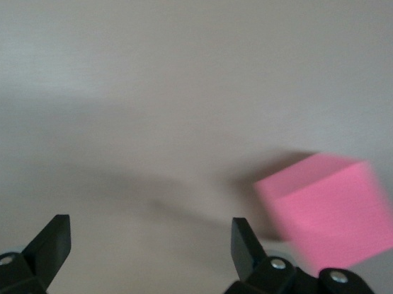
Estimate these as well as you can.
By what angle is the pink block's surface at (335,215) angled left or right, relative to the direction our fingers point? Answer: 6° left
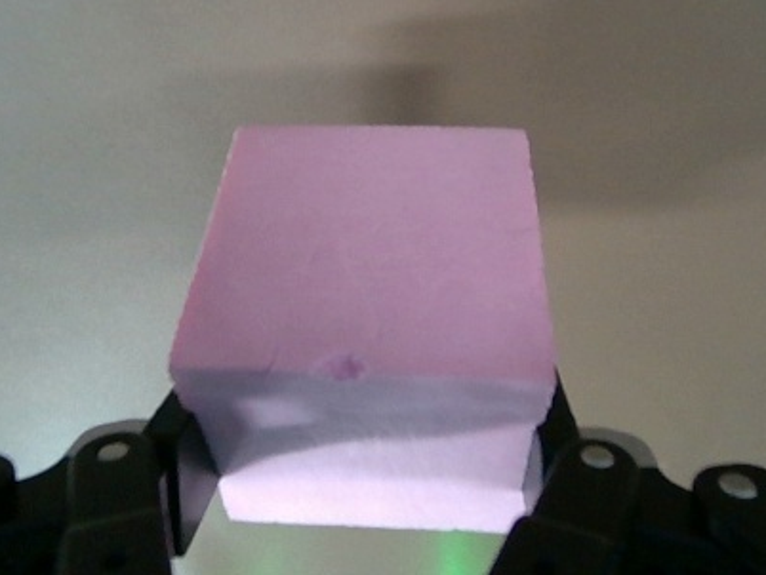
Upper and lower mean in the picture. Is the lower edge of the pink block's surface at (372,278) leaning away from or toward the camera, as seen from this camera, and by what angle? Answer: 34° toward the camera
